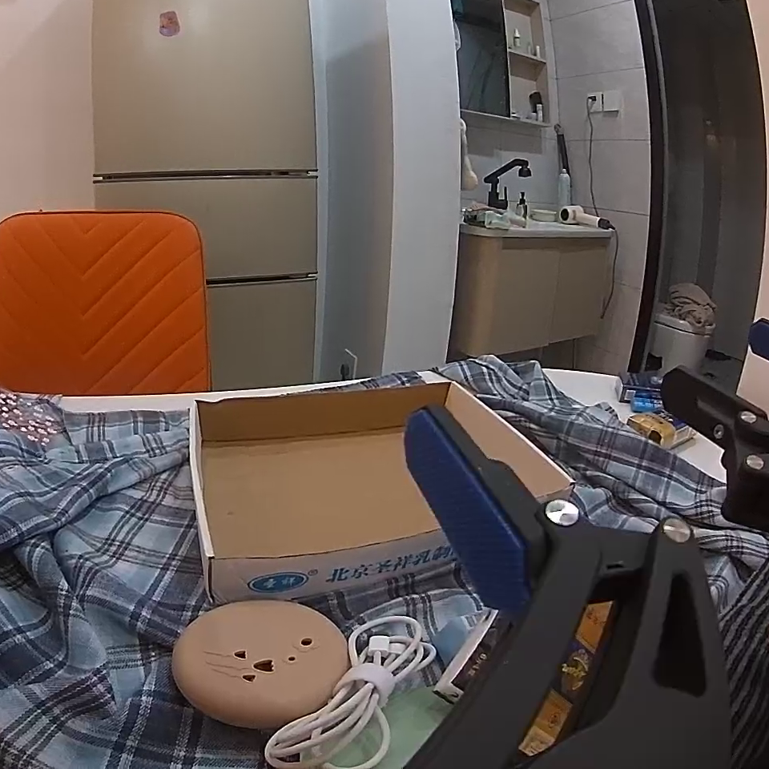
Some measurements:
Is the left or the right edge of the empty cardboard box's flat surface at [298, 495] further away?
The right edge.
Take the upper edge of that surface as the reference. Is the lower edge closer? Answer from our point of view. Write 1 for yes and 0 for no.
1
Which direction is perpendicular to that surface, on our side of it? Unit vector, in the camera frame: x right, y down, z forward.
(0.13, -0.90, -0.41)
